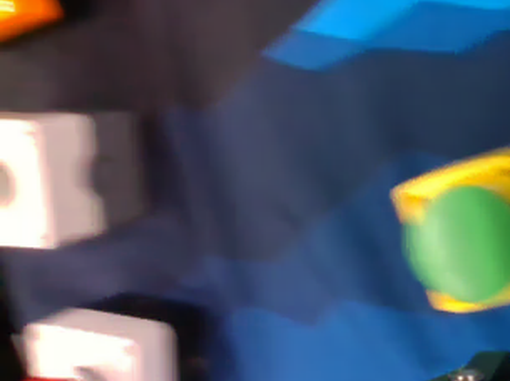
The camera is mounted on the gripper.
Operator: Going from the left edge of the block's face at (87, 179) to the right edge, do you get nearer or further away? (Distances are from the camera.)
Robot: further away
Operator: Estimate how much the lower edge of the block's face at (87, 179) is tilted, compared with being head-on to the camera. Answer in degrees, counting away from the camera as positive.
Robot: 1
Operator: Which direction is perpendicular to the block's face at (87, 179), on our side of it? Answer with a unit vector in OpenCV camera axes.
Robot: [0.80, 0.02, -0.60]
